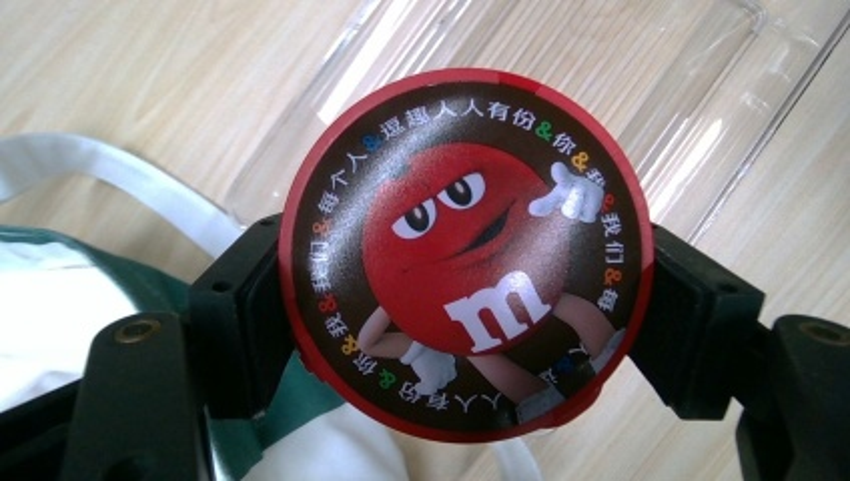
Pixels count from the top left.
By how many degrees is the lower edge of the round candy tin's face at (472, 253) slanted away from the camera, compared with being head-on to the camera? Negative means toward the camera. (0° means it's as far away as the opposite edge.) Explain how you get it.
Normal (right, down, forward): (0.00, 0.07, -1.00)
Result: 6
